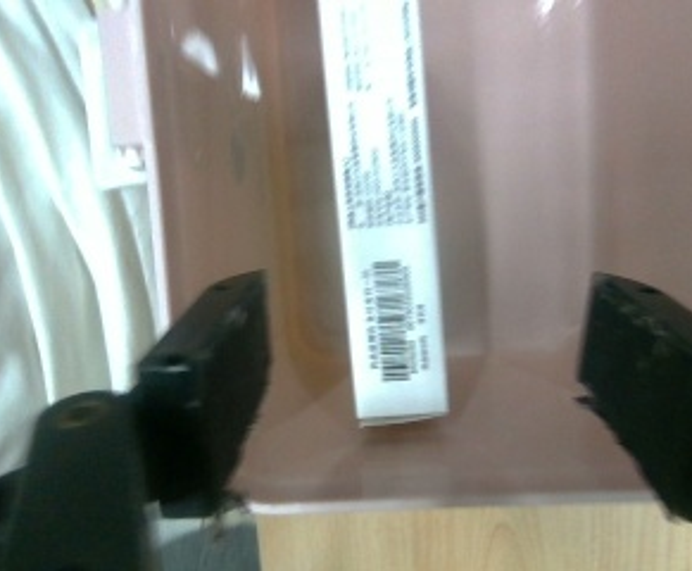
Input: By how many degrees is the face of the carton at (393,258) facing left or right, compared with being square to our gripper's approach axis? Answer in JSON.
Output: {"direction": "left", "degrees": 3}
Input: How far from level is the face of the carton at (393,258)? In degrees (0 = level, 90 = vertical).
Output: 3 deg.
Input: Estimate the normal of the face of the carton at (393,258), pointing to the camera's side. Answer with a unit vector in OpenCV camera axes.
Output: (-0.10, 0.08, -0.99)
